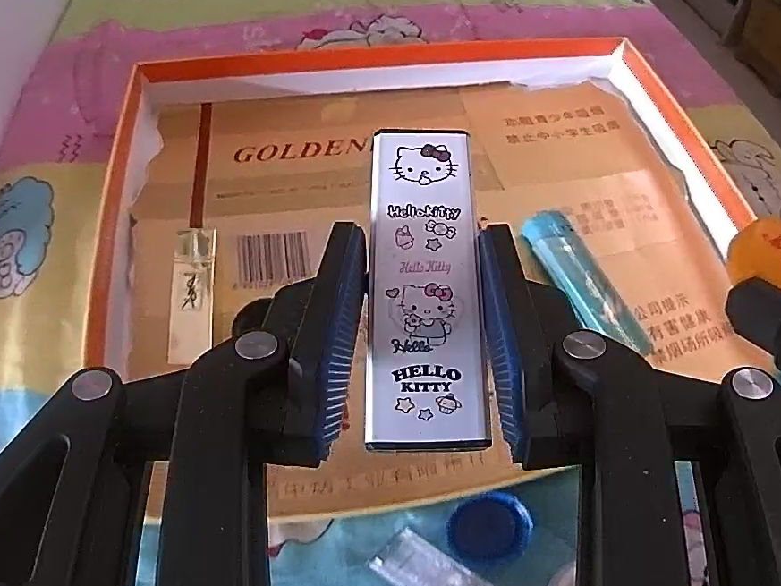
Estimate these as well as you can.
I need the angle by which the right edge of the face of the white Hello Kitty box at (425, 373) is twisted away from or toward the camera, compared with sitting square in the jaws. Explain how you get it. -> Normal (right, down, forward): x=-0.03, y=-0.25, z=-0.97
Line between the fingertips: x=1.00, y=0.01, z=-0.05
Result: away by 1°
